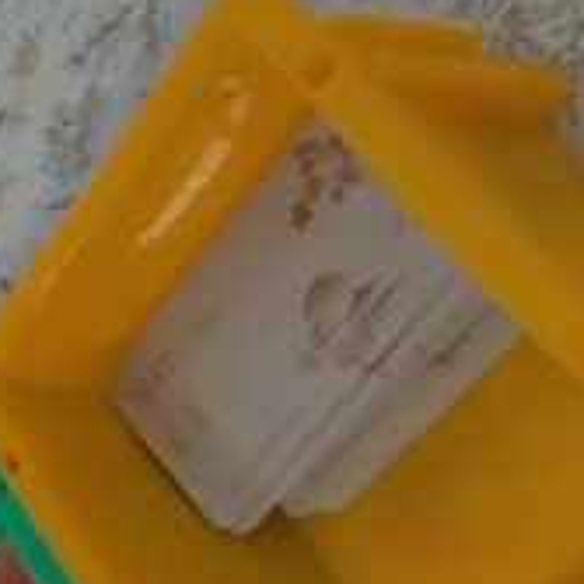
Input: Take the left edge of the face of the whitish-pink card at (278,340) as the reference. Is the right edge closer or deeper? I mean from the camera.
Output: closer
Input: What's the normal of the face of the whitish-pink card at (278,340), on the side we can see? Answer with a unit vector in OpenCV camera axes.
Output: [-0.59, -0.04, -0.80]
